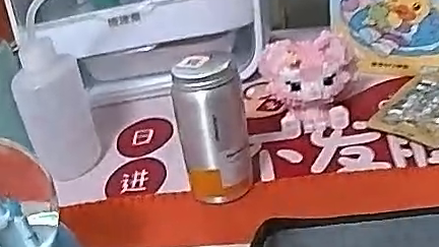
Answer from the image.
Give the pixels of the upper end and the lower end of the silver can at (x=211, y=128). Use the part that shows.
(x=200, y=54) and (x=224, y=202)

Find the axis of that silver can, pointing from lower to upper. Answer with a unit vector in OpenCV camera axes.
[-0.16, -0.89, -0.43]

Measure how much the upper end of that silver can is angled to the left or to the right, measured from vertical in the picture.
9° to the left

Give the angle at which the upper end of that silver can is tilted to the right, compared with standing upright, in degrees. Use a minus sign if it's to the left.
1

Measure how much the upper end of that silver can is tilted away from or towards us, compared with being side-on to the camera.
26° towards us

